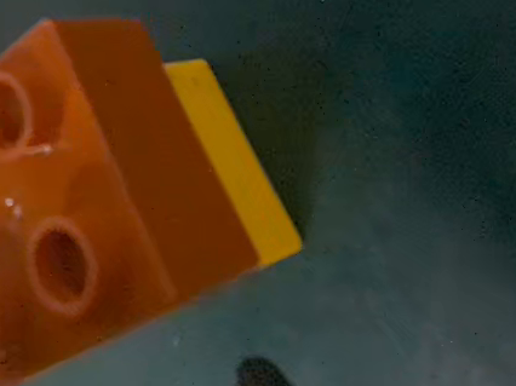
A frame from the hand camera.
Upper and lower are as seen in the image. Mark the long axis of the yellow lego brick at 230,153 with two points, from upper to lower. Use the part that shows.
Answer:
180,57 and 285,258
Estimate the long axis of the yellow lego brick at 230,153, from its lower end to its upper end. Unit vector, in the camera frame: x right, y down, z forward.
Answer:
(-0.45, -0.89, 0.03)
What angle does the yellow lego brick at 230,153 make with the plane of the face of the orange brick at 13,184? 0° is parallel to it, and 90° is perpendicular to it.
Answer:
6 degrees
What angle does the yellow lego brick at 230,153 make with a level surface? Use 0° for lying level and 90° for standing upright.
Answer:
3 degrees
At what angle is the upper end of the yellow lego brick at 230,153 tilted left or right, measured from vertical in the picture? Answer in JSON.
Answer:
{"direction": "left", "degrees": 27}
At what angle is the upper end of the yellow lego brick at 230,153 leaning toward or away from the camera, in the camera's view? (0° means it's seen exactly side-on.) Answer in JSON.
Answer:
{"direction": "away", "degrees": 4}
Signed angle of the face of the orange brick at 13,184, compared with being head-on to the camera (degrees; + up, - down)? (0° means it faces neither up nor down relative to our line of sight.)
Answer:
-4
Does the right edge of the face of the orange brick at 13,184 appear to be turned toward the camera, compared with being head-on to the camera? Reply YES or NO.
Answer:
YES
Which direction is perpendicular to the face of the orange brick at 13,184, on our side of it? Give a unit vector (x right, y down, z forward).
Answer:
(-0.43, 0.07, -0.90)
